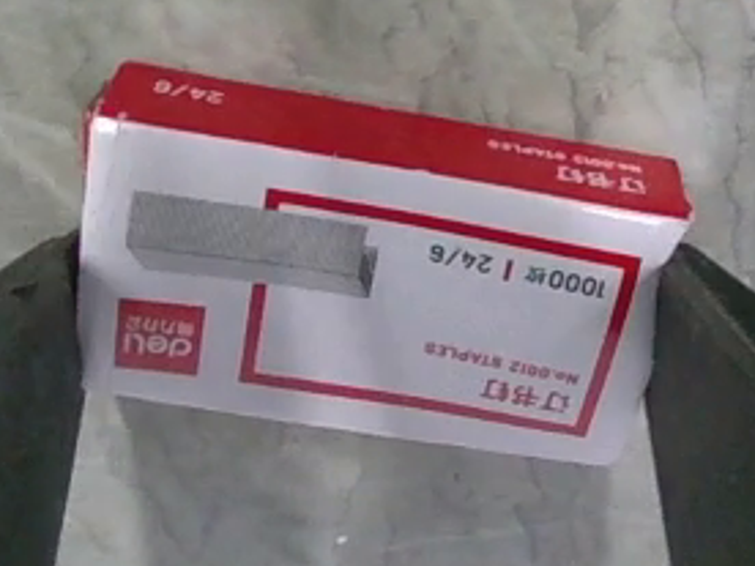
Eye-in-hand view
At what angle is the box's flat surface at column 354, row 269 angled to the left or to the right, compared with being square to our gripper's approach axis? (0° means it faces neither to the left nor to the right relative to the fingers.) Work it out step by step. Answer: Normal (right, down, forward): (-0.05, 0.51, -0.86)
Fingers: (0.03, -0.85, 0.53)
Result: 1° to the left
